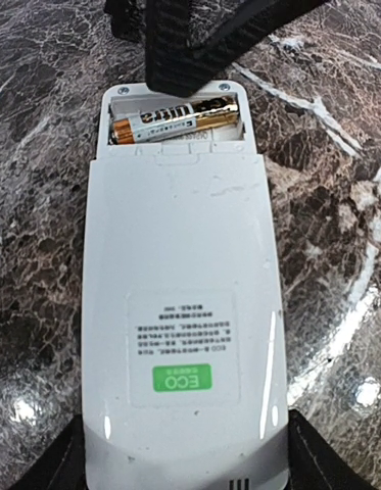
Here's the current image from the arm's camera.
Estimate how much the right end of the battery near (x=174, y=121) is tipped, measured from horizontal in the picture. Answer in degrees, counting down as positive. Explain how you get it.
Ends: right (x=238, y=108); left (x=110, y=137)
Result: -13

